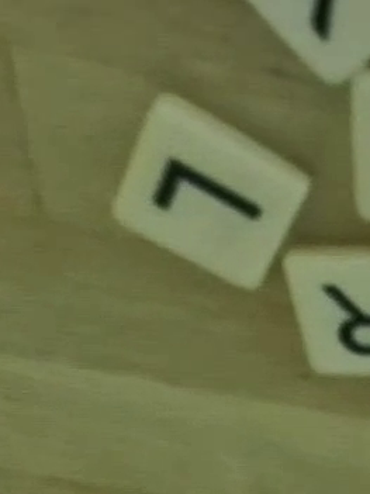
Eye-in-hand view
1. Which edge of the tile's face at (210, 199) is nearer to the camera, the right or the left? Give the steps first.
Normal (right, down, forward): x=-0.35, y=0.48, z=-0.80
Result: The right edge
